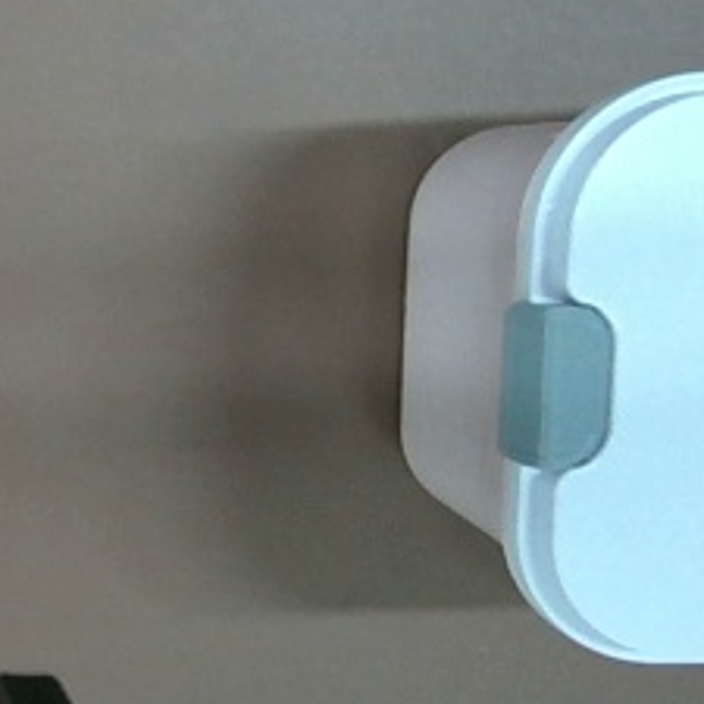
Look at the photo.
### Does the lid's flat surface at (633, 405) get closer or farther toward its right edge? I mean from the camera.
Farther.

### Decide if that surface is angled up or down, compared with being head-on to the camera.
Down.

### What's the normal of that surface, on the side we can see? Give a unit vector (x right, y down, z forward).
(0.48, 0.19, -0.86)

